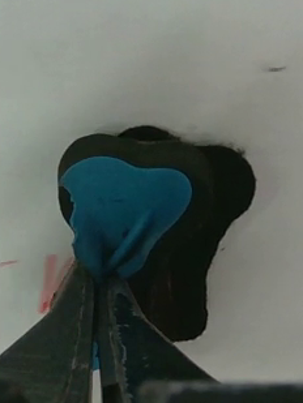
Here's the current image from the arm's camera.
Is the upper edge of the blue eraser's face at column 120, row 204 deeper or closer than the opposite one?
Closer.

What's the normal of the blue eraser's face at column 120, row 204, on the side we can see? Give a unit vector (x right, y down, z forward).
x=0.01, y=0.35, z=-0.94

